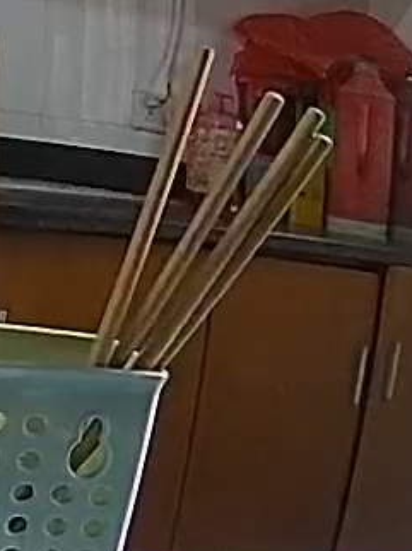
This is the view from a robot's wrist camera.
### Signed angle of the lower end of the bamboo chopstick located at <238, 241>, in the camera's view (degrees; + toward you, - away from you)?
-2

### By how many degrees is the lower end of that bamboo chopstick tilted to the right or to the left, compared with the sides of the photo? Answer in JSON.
{"direction": "left", "degrees": 37}

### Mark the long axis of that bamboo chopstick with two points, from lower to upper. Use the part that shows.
<144, 363> and <328, 118>

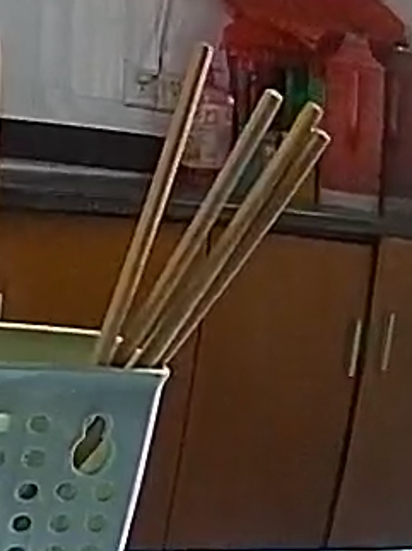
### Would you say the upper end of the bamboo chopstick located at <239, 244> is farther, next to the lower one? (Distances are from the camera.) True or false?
false

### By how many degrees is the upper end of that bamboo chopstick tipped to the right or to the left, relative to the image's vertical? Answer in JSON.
{"direction": "right", "degrees": 34}

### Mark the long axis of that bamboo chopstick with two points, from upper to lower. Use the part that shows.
<322, 115> and <149, 370>

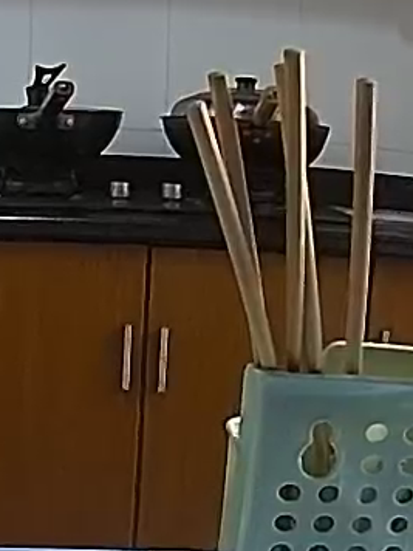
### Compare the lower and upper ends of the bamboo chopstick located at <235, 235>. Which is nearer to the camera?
the upper end

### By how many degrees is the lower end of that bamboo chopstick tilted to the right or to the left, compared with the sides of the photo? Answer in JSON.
{"direction": "right", "degrees": 16}

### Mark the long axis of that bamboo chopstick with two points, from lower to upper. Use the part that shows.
<271, 369> and <197, 102>

